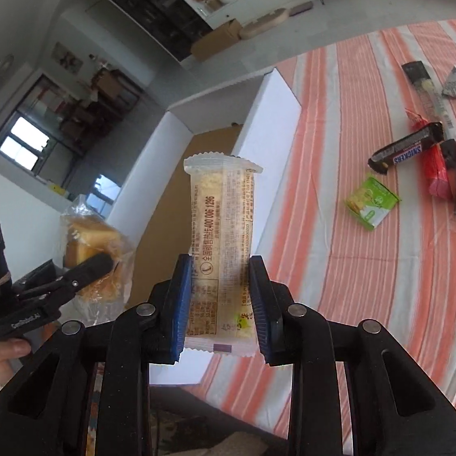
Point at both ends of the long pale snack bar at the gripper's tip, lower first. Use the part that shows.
[215, 354] and [228, 153]
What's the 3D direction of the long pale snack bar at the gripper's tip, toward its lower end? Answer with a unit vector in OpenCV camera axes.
[-0.06, 1.00, 0.05]
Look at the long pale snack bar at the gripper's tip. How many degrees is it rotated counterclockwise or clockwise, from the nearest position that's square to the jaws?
Clockwise by 3°.
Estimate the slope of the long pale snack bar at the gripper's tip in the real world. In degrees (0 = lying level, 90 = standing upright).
24°.
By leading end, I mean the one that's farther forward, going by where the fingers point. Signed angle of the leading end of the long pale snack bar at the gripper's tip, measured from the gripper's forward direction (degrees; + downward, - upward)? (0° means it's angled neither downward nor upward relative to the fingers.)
-71
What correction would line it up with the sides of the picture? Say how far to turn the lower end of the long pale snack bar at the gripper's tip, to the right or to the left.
Turn it to the right by 4°.
